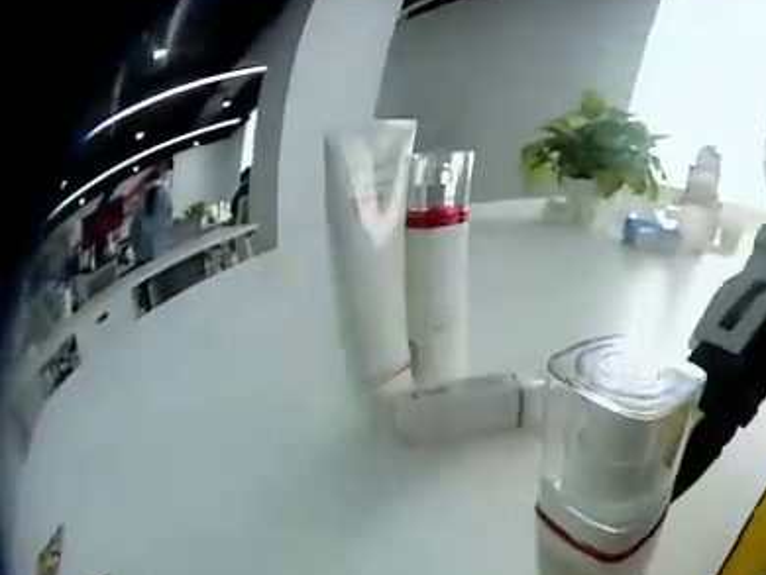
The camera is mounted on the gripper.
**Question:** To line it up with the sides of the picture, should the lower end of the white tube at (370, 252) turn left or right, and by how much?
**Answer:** Turn it 2° left.

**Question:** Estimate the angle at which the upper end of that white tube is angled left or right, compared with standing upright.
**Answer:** 0°.

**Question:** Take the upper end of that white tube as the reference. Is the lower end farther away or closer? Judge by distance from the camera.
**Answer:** Farther away.

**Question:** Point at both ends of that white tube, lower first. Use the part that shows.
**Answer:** (383, 383) and (375, 122)

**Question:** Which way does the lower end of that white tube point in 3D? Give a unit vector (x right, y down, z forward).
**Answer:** [0.12, 0.96, 0.24]

